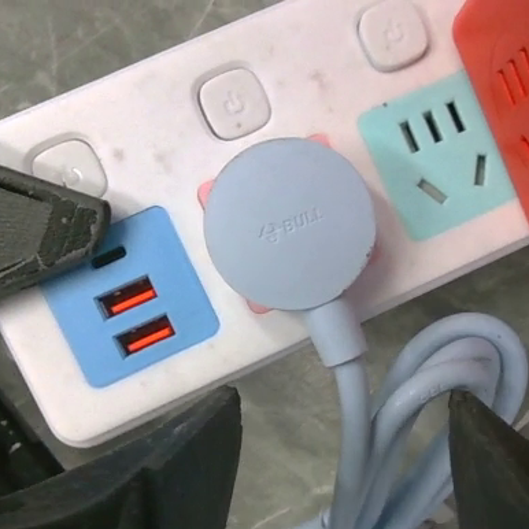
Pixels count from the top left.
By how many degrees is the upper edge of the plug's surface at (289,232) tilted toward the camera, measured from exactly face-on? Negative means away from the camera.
-6
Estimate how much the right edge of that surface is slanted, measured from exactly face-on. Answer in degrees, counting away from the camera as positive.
-2
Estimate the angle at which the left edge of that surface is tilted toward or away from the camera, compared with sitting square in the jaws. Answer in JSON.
{"direction": "toward", "degrees": 5}
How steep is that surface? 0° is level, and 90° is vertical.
19°
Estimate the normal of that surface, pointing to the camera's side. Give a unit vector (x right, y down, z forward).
x=-0.08, y=-0.05, z=-1.00
